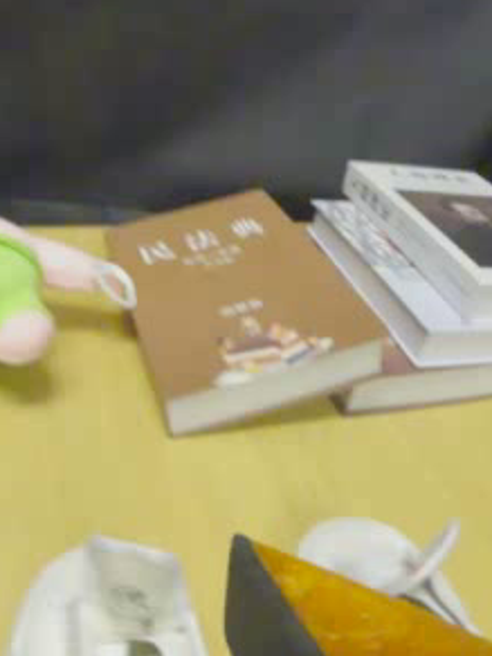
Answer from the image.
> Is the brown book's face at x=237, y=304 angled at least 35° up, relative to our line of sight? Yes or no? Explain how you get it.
Normal (right, down, forward): x=-0.09, y=-0.79, z=-0.60
Result: Yes.
